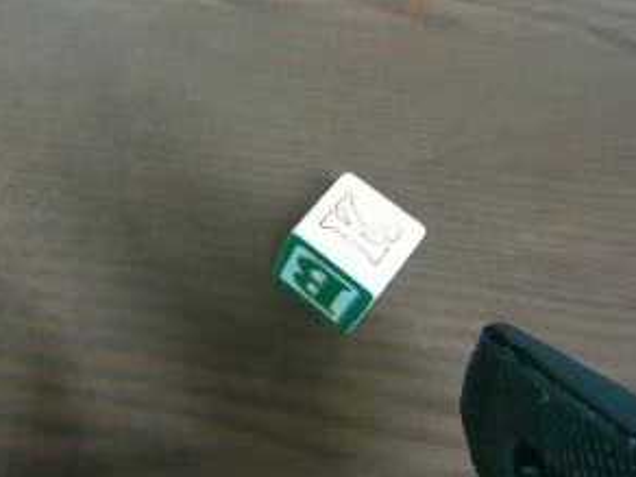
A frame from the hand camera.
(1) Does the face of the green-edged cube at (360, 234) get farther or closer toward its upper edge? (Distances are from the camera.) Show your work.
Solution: Normal (right, down, forward): x=0.28, y=-0.46, z=-0.85
Result: farther
